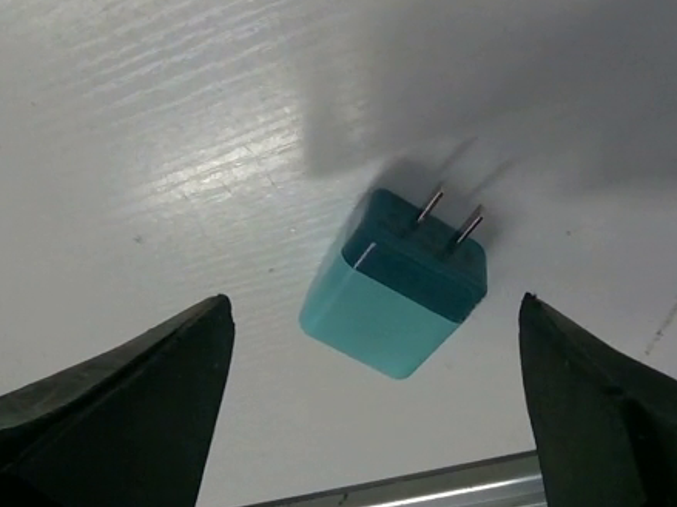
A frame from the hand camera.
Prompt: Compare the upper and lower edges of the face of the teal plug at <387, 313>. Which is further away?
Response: lower

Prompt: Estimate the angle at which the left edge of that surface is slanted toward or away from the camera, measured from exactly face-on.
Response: 7 degrees away

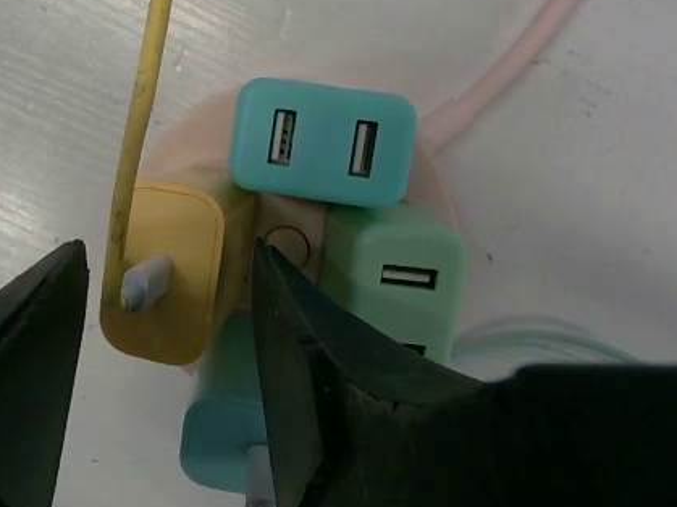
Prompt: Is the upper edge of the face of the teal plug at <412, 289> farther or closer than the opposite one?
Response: closer

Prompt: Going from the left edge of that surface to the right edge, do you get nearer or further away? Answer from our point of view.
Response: further away

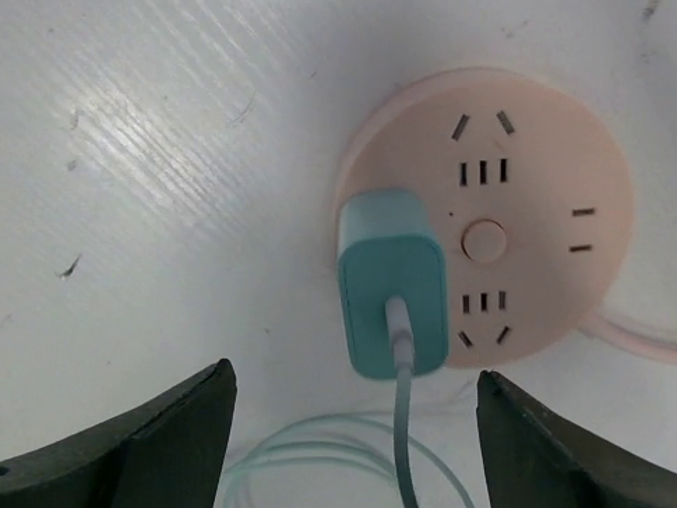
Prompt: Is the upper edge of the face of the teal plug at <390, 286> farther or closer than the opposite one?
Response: closer

